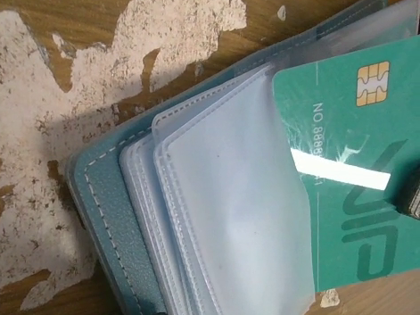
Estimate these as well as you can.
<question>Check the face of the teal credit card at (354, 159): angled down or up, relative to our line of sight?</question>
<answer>down</answer>
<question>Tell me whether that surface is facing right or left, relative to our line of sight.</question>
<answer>right</answer>
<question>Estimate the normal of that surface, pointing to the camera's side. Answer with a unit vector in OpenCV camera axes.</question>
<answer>[0.20, 0.32, -0.92]</answer>
